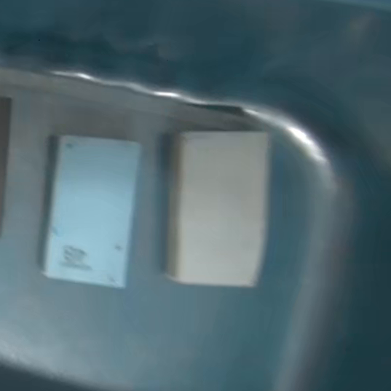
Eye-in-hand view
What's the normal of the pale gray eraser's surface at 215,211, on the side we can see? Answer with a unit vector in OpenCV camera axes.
[0.42, 0.08, -0.91]
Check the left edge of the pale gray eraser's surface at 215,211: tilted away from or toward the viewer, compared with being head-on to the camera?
toward
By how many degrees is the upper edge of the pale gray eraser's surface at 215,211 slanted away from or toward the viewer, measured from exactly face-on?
toward by 6 degrees
